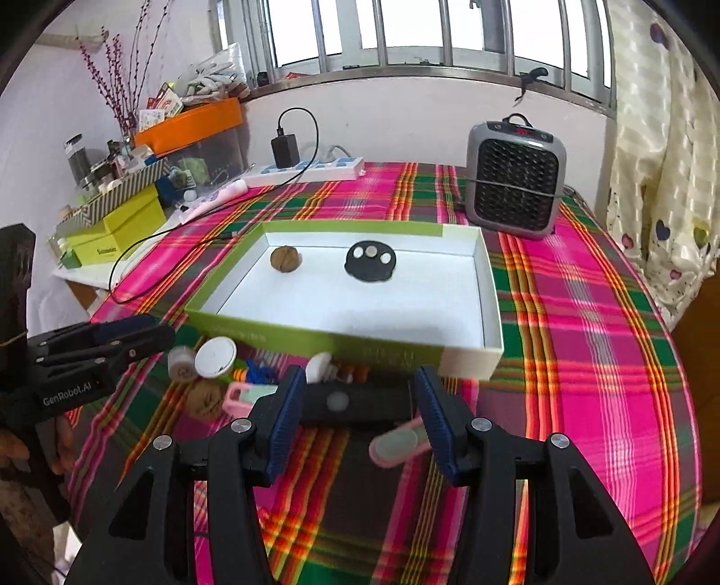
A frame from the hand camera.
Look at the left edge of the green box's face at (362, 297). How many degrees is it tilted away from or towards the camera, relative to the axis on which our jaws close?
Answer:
away by 6 degrees
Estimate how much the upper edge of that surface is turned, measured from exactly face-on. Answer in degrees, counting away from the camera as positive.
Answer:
46
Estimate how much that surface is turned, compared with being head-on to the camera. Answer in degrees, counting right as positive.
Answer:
-7
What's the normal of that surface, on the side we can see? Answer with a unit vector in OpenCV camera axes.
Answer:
(-0.10, -0.73, -0.68)
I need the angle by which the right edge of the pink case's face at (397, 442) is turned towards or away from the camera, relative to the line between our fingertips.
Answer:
towards by 4 degrees
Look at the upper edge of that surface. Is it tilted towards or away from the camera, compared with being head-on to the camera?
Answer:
away
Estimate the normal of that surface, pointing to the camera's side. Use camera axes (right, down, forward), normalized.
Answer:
(-0.06, -0.73, -0.68)
